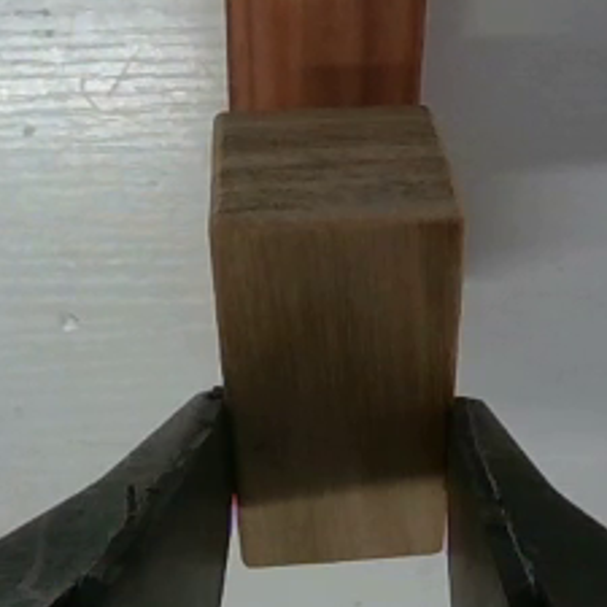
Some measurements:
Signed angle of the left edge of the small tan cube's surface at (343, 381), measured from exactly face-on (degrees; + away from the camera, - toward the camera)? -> -2
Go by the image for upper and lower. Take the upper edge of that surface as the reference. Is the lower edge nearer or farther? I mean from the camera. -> Farther
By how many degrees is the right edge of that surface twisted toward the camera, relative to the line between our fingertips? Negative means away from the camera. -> -4
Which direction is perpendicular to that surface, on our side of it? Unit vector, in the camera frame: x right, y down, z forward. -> (0.00, 0.55, -0.84)
